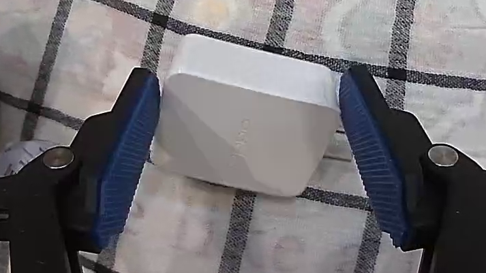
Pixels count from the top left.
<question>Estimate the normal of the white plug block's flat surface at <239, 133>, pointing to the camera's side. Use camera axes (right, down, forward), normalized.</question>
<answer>[-0.07, 0.70, -0.71]</answer>
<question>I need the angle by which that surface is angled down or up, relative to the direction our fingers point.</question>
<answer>Down by 7 deg.</answer>
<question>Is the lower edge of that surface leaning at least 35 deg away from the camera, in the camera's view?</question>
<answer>Yep.</answer>
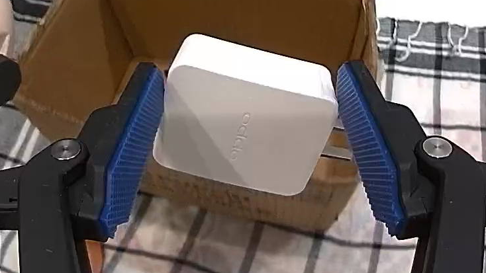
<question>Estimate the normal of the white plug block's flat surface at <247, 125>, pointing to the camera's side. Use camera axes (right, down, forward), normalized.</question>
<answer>[-0.07, 0.64, -0.77]</answer>
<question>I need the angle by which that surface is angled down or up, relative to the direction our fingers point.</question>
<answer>Down by 1 deg.</answer>
